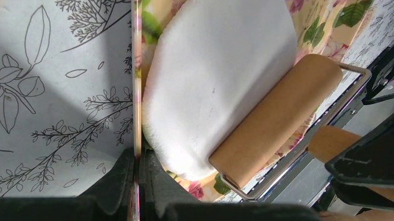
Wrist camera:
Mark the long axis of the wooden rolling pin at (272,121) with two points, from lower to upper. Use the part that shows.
(224,176) and (327,58)
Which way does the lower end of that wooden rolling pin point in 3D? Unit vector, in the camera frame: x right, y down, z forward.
(-0.64, 0.75, -0.17)
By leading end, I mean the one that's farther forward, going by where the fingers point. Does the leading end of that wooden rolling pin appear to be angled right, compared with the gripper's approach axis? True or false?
True.
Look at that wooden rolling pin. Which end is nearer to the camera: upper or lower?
The lower end.
